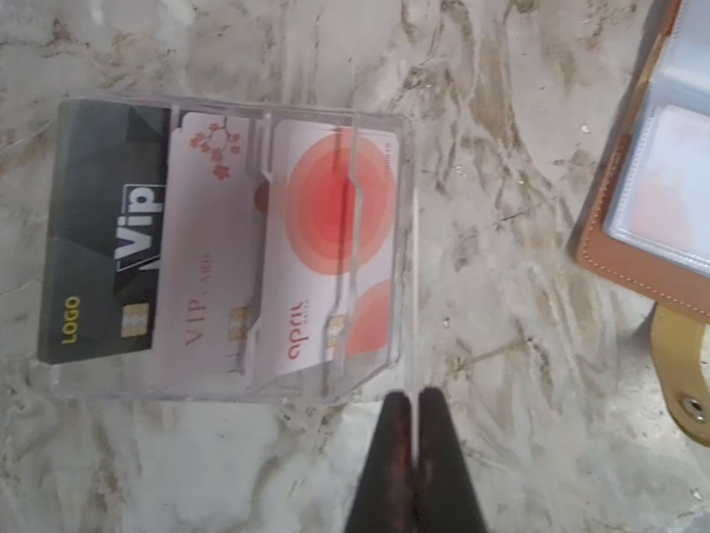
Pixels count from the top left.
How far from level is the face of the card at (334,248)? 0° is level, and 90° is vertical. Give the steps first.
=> Normal (right, down, forward): [0.61, 0.20, -0.77]
Up: [-0.19, 0.19, -0.96]
Result: 48°
